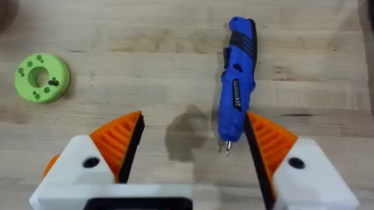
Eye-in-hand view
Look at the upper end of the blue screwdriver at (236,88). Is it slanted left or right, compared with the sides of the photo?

Right.

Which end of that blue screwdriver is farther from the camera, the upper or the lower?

The upper end.

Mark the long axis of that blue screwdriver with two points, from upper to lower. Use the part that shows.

(246,17) and (227,155)

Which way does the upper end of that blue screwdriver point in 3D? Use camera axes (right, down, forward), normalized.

[0.17, -0.98, 0.12]

